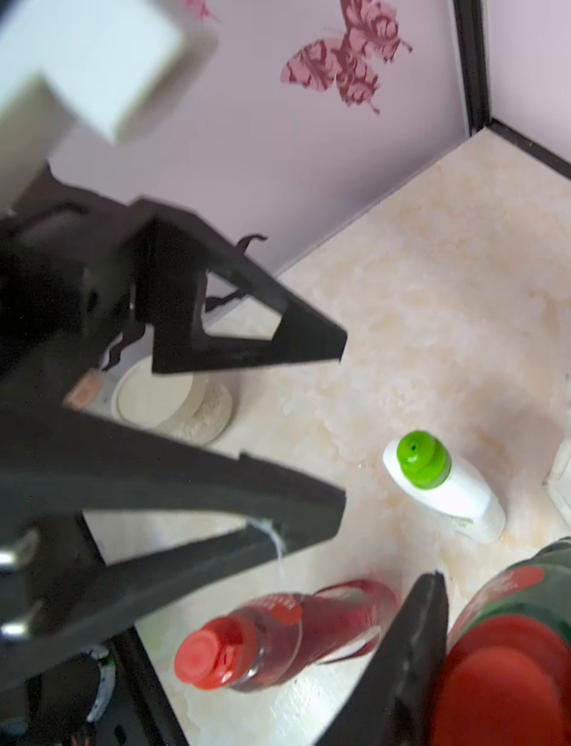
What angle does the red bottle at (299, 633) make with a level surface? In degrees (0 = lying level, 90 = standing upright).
78°.
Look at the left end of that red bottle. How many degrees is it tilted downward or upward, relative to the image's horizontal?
16° downward.
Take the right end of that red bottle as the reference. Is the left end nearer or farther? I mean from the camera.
Nearer.
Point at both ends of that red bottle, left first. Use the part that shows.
(174, 668) and (399, 604)
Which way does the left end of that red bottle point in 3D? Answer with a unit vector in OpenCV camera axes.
x=-0.63, y=-0.35, z=-0.70
